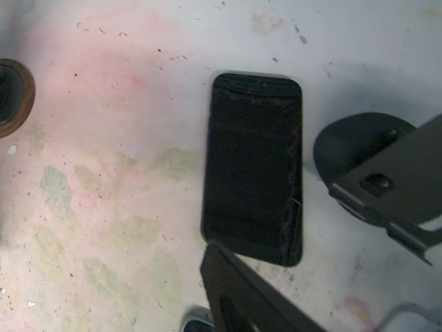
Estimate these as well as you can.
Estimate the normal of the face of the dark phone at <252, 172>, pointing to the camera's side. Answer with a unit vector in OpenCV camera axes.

x=0.22, y=-0.14, z=-0.96

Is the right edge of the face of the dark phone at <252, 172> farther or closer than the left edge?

Farther

